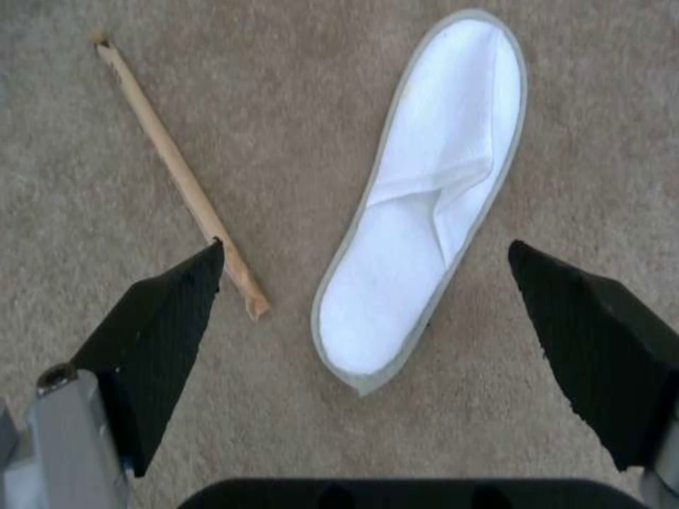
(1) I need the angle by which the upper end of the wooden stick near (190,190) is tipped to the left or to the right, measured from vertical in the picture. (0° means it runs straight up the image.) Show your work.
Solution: Ends: upper (98,34); lower (264,313)
Result: Left by 31 deg.
